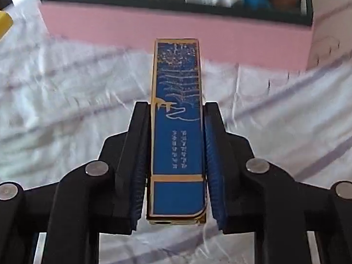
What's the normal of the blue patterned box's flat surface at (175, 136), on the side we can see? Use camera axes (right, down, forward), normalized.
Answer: (-0.02, -0.51, -0.86)
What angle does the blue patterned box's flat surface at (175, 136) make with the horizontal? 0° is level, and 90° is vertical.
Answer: 7 degrees
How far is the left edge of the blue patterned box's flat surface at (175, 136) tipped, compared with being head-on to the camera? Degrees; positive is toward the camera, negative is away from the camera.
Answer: -1
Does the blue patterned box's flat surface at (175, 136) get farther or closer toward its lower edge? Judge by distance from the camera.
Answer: closer
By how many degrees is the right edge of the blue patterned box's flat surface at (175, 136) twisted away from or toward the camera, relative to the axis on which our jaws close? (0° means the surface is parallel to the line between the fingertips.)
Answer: 2 degrees toward the camera
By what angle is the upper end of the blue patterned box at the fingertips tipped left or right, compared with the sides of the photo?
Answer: 2 degrees right
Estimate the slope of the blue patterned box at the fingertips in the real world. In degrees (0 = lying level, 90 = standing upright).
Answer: 6 degrees
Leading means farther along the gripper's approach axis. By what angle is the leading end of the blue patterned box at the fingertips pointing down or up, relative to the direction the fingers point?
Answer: 27 degrees up
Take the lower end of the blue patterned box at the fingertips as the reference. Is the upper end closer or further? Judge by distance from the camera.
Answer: further
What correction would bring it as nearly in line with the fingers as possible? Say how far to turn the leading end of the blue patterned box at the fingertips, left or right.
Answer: turn it 2 degrees left
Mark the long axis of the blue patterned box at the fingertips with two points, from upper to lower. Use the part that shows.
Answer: (178, 39) and (171, 223)
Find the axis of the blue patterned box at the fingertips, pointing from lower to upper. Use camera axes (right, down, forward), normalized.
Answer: (0.03, -0.86, 0.50)
